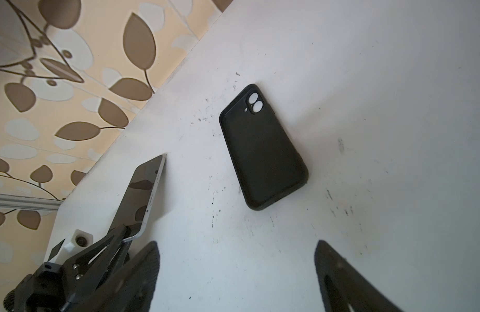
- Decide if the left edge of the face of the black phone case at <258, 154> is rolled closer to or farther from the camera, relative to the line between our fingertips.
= Farther.
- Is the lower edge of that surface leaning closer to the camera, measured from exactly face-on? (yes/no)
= Yes.
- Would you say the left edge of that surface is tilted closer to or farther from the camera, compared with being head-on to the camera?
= Farther.
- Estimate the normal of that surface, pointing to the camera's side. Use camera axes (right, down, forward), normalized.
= [-0.60, -0.29, -0.74]
